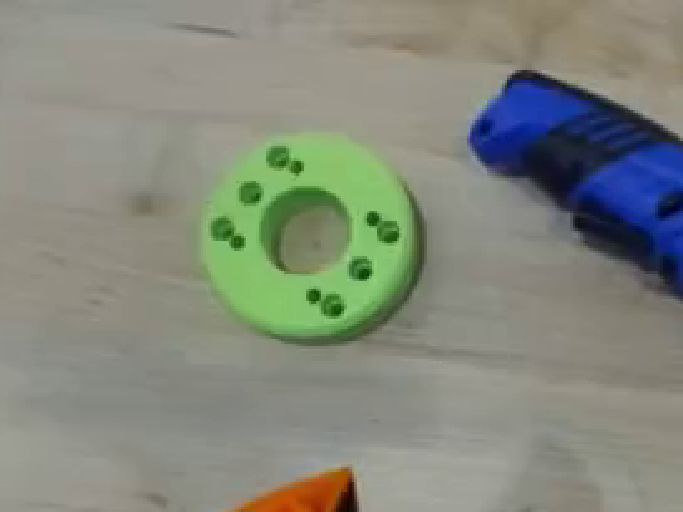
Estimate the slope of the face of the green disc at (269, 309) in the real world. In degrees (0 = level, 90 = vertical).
0 degrees
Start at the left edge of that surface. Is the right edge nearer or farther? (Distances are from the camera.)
Nearer
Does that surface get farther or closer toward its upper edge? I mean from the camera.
Farther
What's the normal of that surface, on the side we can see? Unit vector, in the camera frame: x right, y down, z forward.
x=-0.25, y=-0.32, z=-0.92
